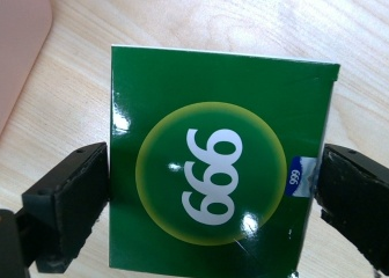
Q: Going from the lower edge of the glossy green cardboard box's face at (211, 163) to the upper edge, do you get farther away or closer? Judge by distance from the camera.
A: closer
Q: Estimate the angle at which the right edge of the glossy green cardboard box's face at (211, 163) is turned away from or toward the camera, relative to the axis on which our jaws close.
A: toward by 5°
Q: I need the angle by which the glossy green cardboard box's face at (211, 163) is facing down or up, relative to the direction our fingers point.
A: up by 6°
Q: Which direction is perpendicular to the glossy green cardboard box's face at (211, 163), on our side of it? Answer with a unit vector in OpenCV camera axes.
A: (-0.05, 0.20, -0.98)
